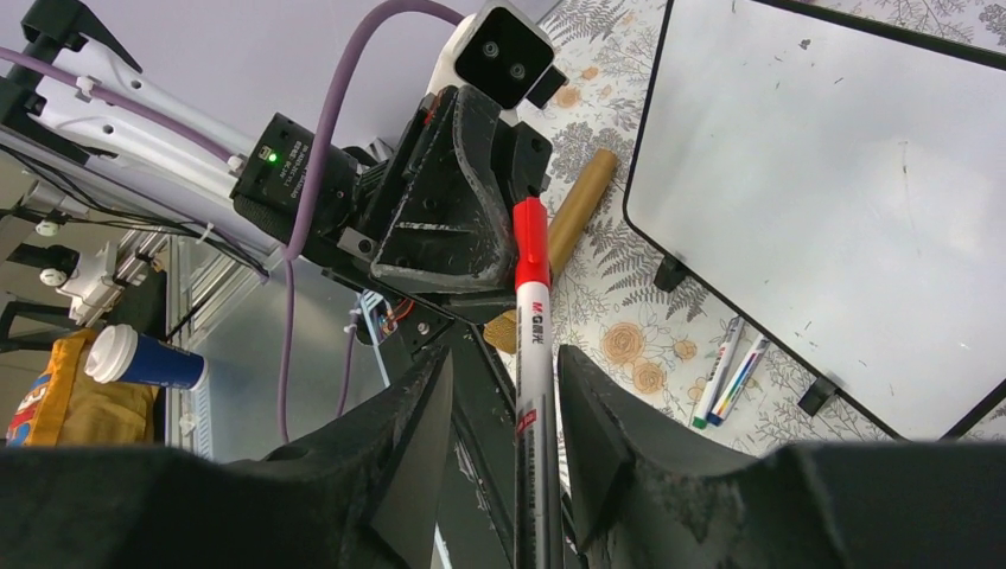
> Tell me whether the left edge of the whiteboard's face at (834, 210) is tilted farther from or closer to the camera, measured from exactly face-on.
farther from the camera
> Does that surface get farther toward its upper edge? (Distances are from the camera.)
no
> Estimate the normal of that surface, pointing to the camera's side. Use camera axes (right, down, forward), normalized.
[-0.87, 0.30, -0.39]
